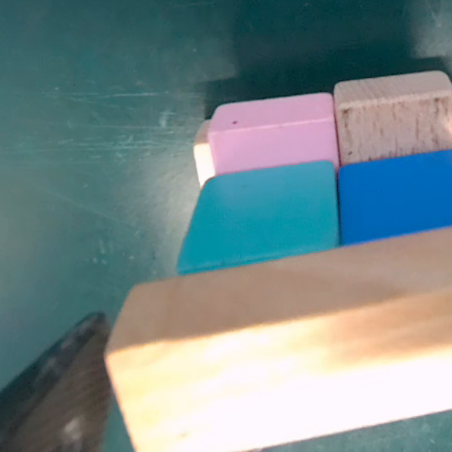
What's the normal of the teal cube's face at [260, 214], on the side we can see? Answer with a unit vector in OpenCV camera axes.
(-0.20, -0.76, -0.62)
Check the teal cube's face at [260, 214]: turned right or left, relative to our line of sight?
Left.
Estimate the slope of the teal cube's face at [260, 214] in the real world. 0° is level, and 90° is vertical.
86°.
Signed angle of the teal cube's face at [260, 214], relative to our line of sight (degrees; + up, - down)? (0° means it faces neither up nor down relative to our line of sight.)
51
